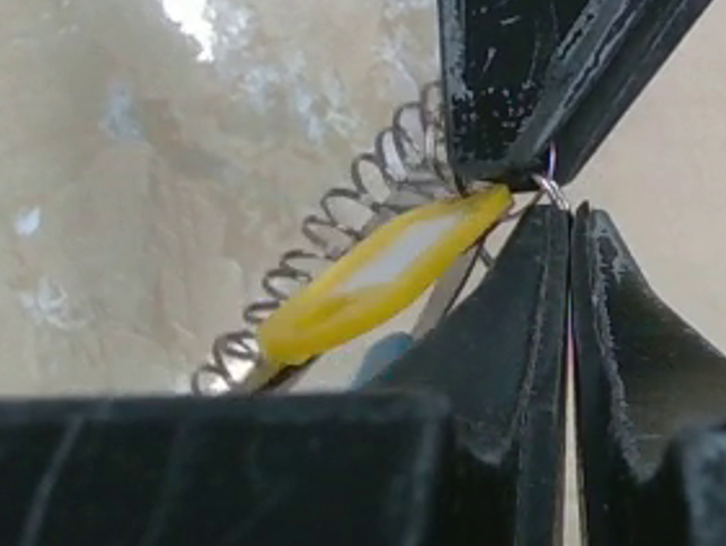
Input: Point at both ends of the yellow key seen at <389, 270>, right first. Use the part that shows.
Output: <510, 192> and <261, 353>
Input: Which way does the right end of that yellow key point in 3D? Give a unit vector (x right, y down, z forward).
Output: [0.67, -0.42, 0.61]
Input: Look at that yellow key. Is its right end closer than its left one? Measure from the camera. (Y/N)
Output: N
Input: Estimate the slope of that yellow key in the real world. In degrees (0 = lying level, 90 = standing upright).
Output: 21°
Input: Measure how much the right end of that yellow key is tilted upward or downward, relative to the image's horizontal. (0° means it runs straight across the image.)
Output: up by 33°
